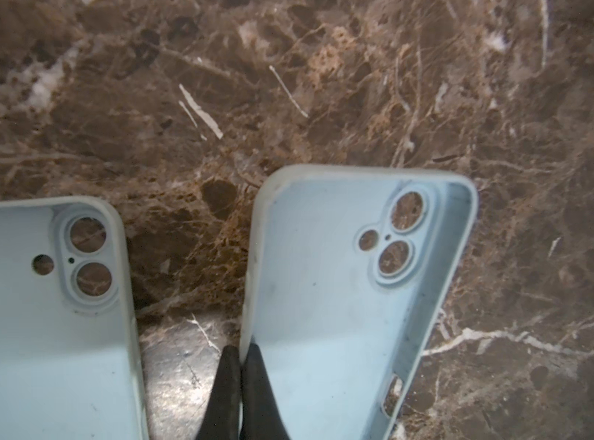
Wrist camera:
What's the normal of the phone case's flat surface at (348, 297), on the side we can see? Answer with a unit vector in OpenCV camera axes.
[0.47, 0.11, -0.88]
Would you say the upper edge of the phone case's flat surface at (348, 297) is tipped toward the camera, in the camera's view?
Yep.
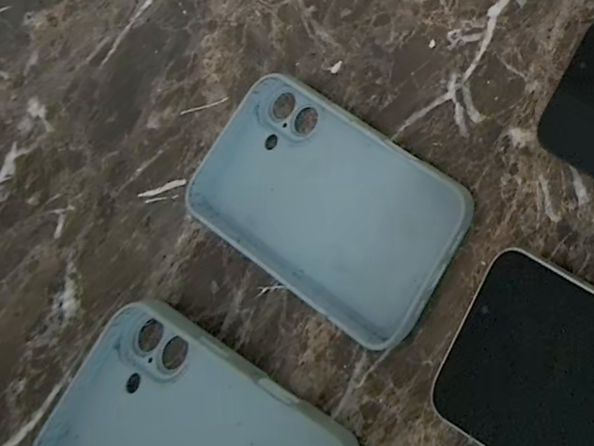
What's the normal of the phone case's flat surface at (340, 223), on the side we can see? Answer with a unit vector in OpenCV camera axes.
[-0.63, -0.03, -0.77]
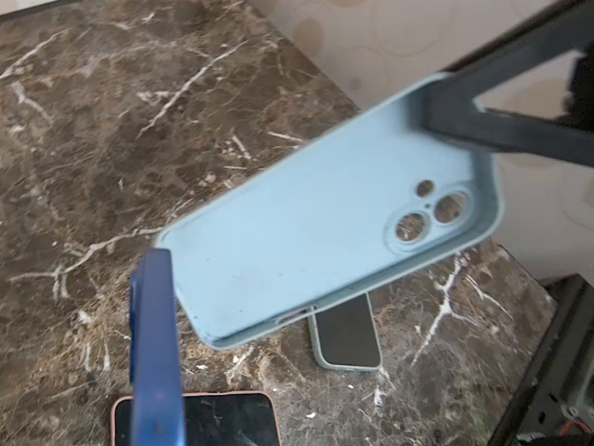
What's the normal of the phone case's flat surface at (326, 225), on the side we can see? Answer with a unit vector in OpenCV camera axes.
[0.22, 0.30, -0.93]
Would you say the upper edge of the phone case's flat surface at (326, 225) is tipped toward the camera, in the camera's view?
Yep.
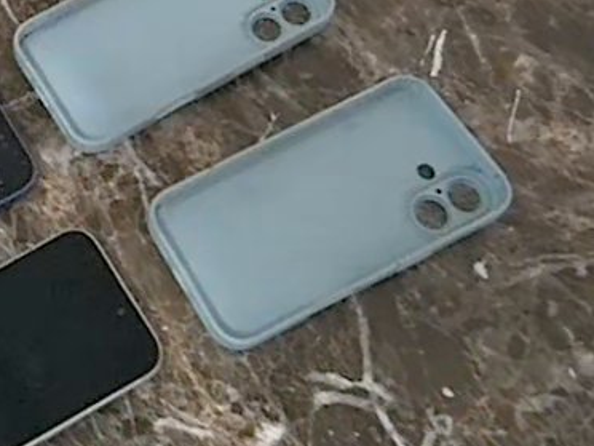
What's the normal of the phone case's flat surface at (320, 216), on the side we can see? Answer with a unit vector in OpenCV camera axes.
[0.25, -0.40, -0.88]
